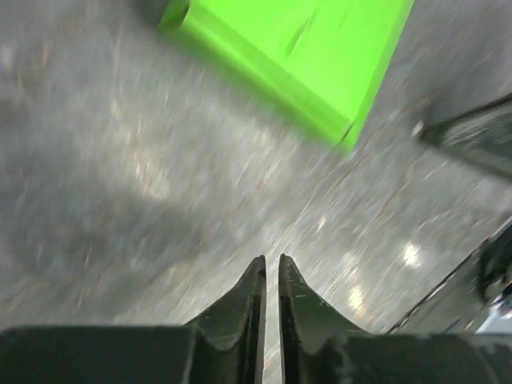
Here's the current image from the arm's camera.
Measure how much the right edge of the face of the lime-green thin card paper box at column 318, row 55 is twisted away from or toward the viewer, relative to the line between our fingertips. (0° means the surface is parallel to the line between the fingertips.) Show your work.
Normal (right, down, forward): (0.59, 0.11, -0.80)
Line between the fingertips: (1.00, -0.01, -0.06)
Result: Away by 39 degrees
